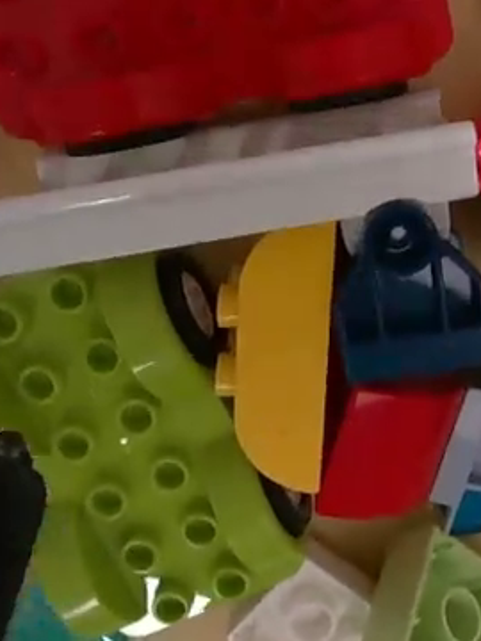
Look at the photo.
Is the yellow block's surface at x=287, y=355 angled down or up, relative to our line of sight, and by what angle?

24° down.

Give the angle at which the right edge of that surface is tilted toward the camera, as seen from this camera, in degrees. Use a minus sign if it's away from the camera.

7

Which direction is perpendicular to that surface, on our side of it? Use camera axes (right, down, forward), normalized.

[-0.17, 0.35, -0.92]

